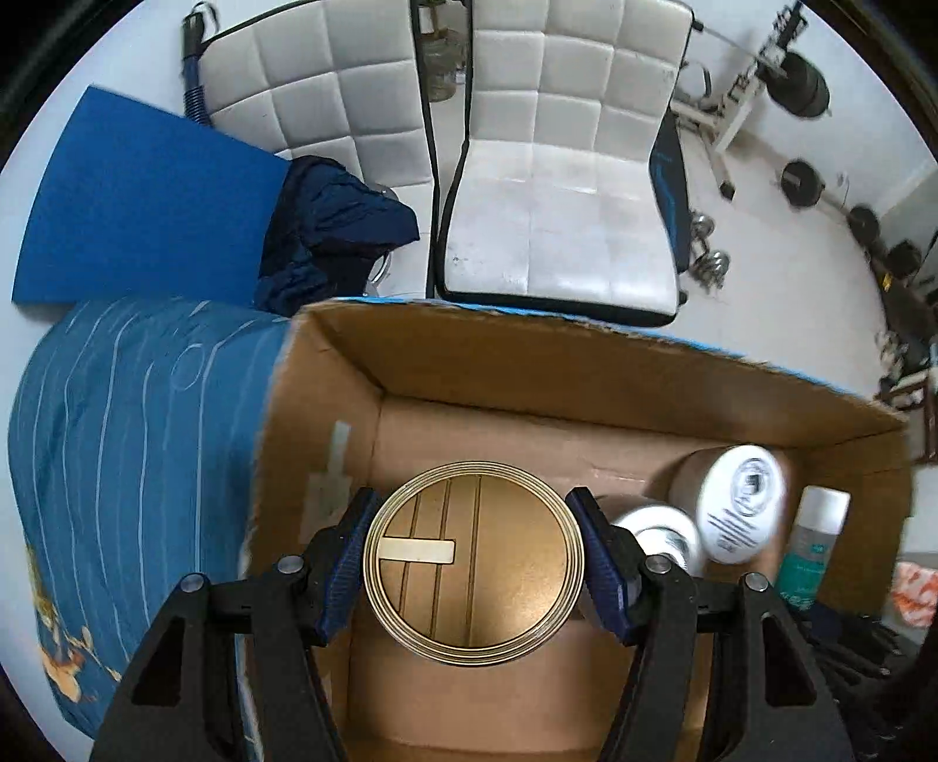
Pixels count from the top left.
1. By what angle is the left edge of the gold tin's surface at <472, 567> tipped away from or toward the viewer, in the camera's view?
away from the viewer by 2 deg
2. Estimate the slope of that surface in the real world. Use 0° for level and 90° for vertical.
23 deg
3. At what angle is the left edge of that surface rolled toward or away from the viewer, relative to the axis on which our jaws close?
away from the viewer by 3 deg
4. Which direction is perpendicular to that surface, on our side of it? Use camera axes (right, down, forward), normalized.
(-0.05, -0.57, -0.82)
